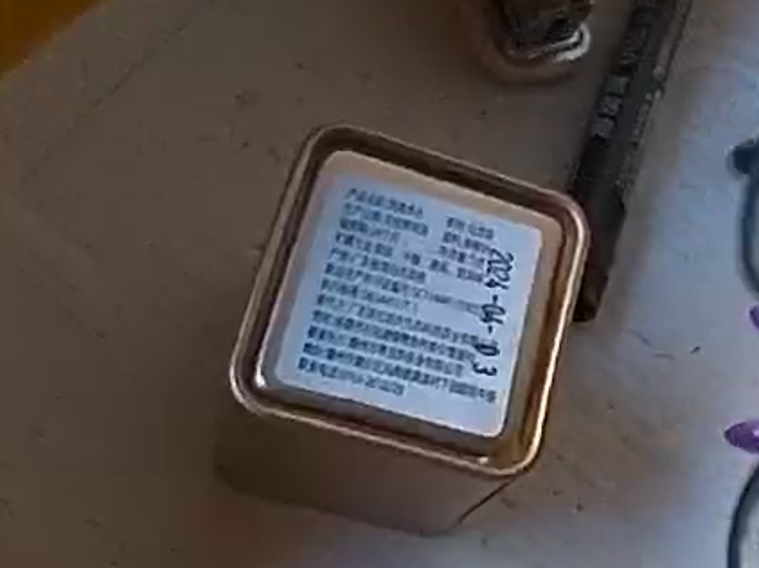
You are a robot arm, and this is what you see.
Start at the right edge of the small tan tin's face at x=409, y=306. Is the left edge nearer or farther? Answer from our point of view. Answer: nearer
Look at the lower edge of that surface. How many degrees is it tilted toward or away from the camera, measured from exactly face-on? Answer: 19 degrees toward
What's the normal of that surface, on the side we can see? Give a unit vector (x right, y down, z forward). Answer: x=0.18, y=-0.34, z=-0.92
